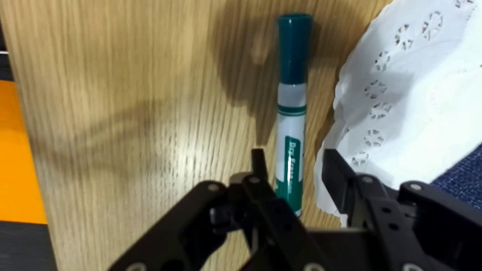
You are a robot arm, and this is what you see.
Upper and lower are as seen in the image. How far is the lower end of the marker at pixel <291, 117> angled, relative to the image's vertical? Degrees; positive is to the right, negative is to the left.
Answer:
-2
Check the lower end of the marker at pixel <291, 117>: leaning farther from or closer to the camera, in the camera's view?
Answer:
farther
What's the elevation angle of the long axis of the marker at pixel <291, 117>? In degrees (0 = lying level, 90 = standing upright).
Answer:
4 degrees
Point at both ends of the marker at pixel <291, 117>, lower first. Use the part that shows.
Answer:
<287, 215> and <295, 13>
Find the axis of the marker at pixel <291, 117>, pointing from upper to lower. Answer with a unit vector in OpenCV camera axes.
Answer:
[0.03, 0.92, 0.39]
